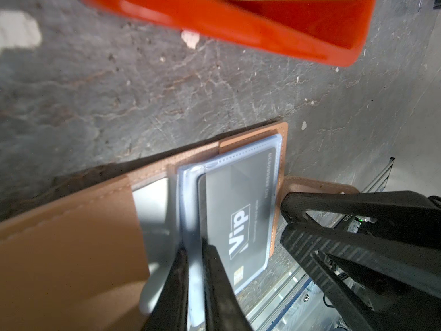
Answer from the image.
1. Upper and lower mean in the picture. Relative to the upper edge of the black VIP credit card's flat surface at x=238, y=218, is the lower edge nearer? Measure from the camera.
No
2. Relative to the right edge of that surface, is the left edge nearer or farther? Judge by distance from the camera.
Nearer
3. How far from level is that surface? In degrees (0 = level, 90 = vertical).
3°
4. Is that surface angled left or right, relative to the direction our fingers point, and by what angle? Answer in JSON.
{"direction": "right", "degrees": 33}
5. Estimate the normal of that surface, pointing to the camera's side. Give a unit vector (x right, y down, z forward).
x=0.64, y=0.31, z=-0.70
